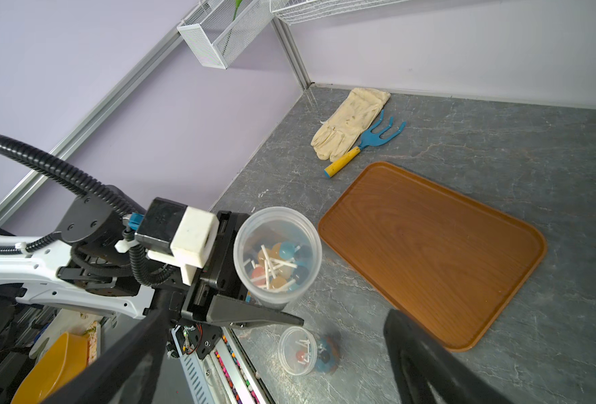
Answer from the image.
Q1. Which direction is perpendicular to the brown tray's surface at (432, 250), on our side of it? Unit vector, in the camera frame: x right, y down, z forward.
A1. (-0.41, -0.51, -0.76)

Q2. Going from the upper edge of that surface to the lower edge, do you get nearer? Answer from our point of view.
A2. yes

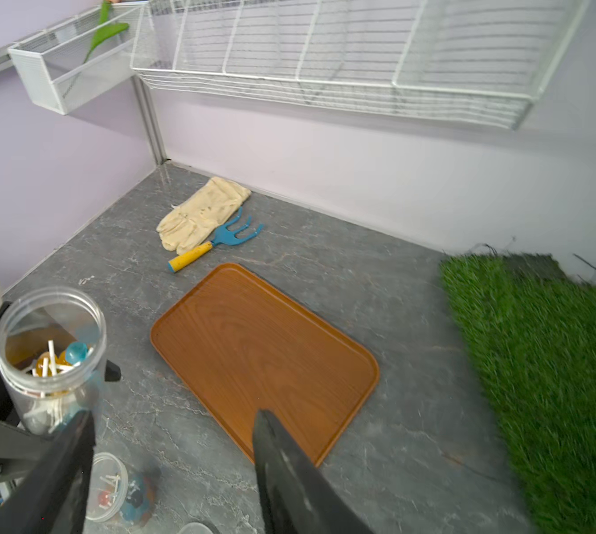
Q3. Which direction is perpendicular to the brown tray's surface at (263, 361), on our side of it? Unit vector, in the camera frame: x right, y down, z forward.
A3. (0.06, -0.65, -0.75)

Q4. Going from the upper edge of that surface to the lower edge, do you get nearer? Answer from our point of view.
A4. yes

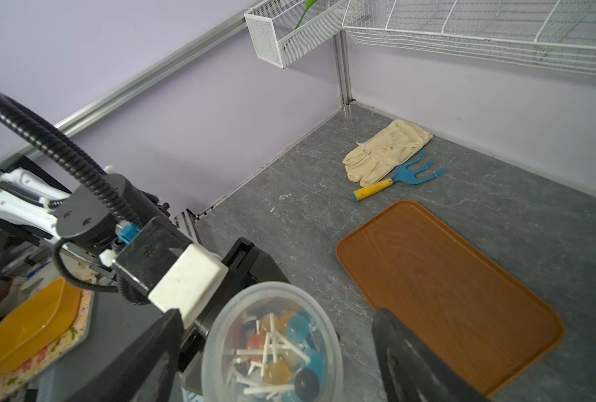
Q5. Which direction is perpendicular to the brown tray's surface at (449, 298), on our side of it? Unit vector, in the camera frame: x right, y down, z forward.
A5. (-0.26, -0.60, -0.75)

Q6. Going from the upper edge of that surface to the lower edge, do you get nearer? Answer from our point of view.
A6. yes

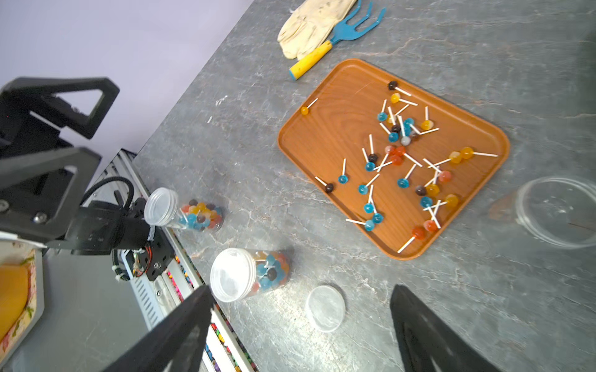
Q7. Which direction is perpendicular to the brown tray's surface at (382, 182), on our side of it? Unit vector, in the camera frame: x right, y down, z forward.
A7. (-0.37, -0.30, -0.88)

